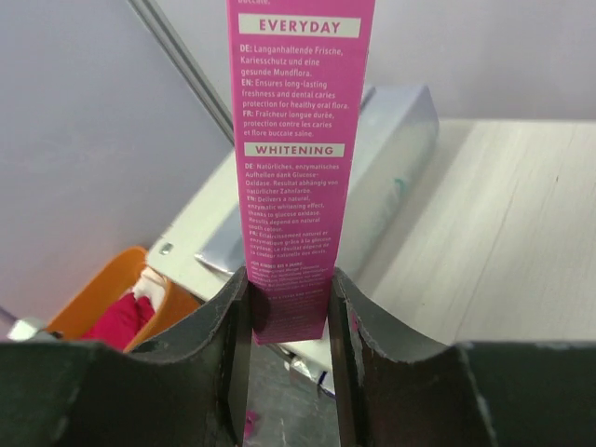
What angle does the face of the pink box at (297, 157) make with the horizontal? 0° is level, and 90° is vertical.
84°
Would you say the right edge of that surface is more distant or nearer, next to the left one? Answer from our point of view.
More distant
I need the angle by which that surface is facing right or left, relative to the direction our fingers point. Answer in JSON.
{"direction": "right", "degrees": 8}
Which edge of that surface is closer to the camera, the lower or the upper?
Upper
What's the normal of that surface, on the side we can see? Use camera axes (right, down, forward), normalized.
(0.15, 0.63, -0.76)
